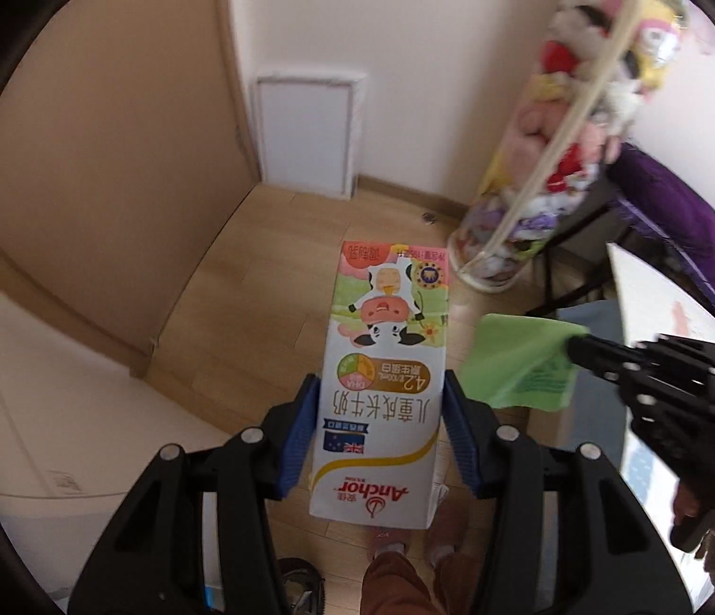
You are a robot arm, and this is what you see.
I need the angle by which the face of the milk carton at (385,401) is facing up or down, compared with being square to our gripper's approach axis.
34° up
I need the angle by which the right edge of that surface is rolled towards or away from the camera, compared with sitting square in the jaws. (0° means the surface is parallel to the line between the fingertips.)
3° towards the camera
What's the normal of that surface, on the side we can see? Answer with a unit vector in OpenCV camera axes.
[-0.10, -0.31, -0.95]
